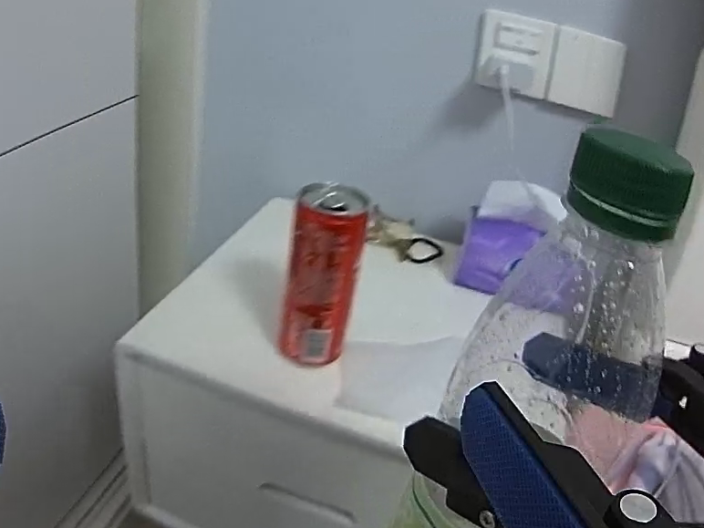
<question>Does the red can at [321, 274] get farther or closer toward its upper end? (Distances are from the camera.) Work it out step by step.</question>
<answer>Ends: upper [339, 184]; lower [301, 364]
Axis, lower to upper (right, down, forward): [0.20, -0.86, -0.47]
Result: Closer</answer>
